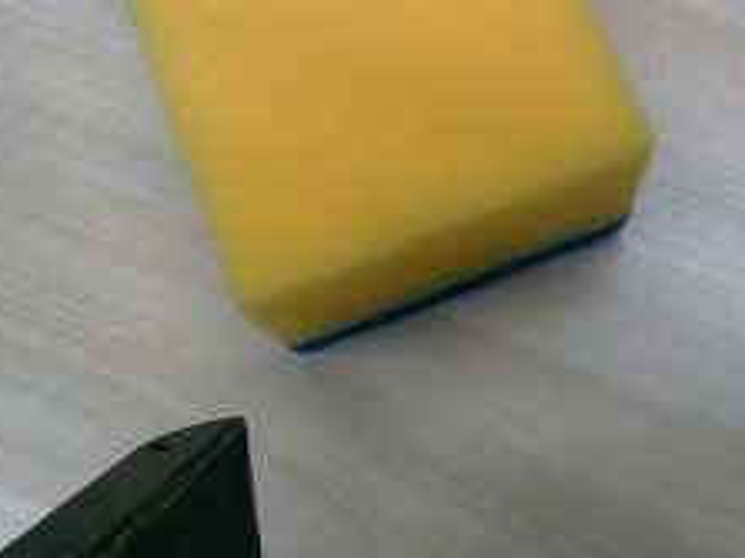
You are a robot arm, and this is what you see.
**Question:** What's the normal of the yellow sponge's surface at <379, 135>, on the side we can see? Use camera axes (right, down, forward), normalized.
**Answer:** x=-0.18, y=-0.31, z=-0.93

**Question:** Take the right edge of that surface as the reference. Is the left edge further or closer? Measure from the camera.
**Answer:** further

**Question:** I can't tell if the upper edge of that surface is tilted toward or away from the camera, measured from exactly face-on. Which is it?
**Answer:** away

